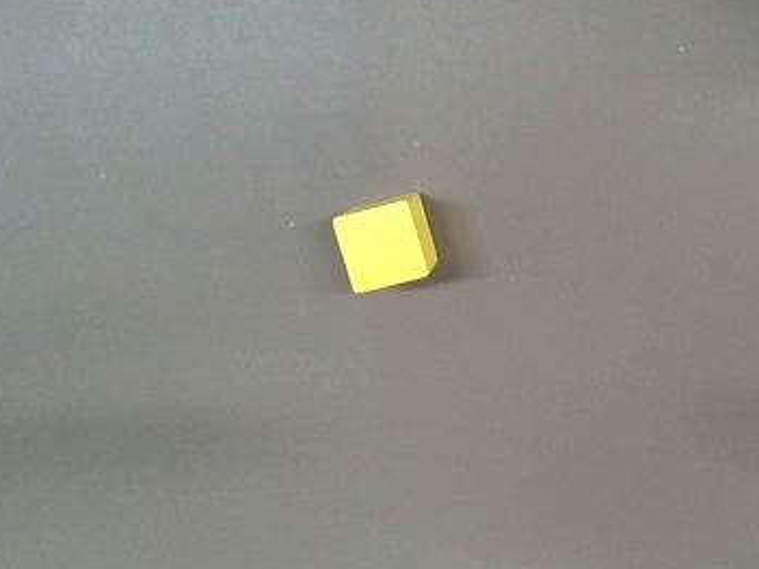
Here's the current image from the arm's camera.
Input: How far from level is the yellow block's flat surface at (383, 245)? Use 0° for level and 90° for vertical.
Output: 3 degrees.
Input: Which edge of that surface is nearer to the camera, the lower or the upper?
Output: The upper edge.
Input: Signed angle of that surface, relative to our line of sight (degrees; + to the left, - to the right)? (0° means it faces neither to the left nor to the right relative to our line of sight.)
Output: 11
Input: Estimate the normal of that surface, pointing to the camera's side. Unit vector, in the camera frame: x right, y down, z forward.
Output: x=-0.19, y=0.19, z=-0.96
